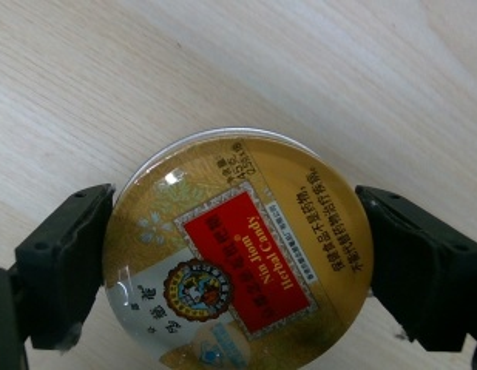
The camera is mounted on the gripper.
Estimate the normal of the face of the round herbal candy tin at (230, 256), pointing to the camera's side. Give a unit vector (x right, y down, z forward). [0.11, 0.20, -0.97]
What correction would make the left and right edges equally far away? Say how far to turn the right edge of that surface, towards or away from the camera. turn it 6° towards the camera
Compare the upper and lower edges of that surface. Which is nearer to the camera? the upper edge
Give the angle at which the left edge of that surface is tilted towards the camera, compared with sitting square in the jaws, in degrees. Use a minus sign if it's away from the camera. 0
